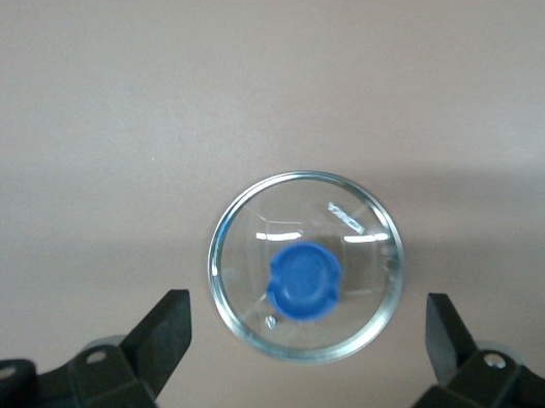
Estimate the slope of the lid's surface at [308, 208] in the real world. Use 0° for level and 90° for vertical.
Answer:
0°
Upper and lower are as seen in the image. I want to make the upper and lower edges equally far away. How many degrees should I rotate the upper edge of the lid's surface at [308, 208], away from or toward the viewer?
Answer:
turn it away from the viewer by 6°
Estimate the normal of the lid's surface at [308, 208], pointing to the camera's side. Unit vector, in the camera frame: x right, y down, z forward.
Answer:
x=-0.14, y=0.10, z=-0.99
